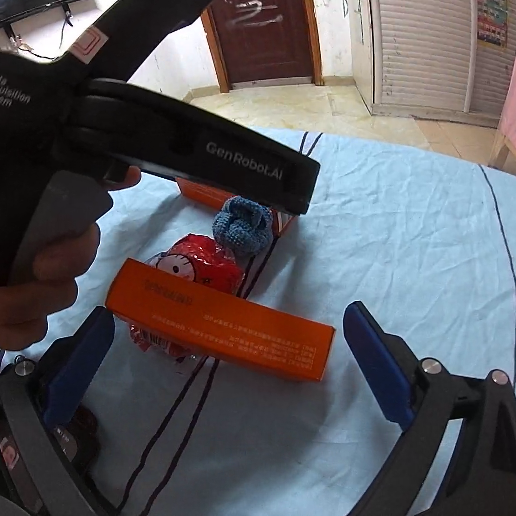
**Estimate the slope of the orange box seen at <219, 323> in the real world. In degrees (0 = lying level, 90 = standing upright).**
20 degrees

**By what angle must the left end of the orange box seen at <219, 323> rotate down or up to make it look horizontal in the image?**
turn it down by 20 degrees

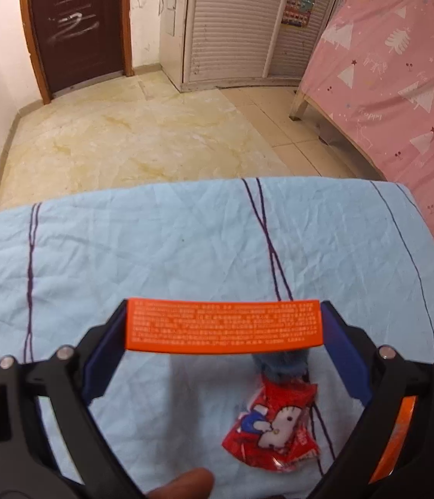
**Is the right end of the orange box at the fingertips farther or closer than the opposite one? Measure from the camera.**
farther

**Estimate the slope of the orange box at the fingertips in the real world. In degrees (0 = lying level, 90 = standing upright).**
1 degree

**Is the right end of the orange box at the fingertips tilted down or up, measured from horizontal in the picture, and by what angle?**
0 degrees

